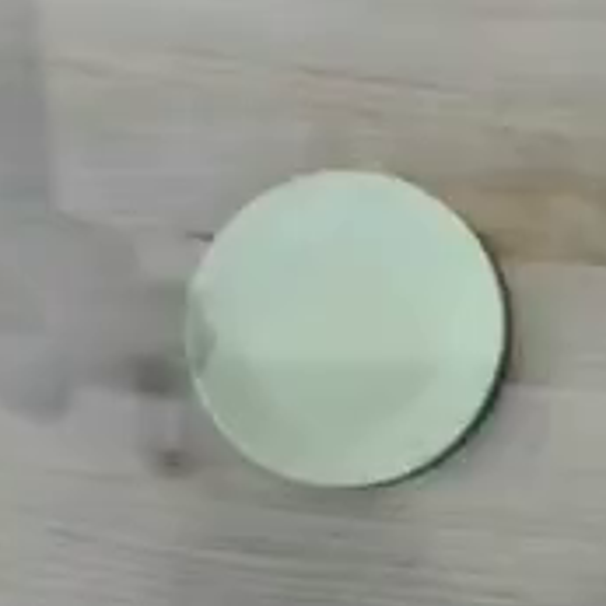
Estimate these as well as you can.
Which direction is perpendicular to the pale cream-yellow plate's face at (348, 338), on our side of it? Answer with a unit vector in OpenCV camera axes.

x=-0.36, y=-0.23, z=-0.90

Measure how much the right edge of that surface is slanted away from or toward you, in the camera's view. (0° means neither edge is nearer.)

Toward me by 20 degrees

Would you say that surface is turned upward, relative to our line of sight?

Yes

